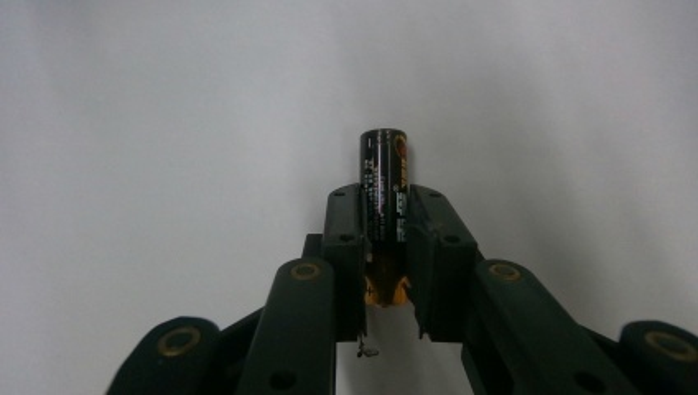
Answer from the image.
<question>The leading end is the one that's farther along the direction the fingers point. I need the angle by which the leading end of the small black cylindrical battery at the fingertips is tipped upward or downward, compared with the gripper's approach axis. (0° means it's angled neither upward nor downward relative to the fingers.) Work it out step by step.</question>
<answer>Ends: upper (384, 129); lower (386, 305)
Axis, lower to upper (right, down, forward): (-0.01, -1.00, 0.02)
Fingers: (-0.01, -0.31, 0.95)
Result: Upward by 71°.</answer>
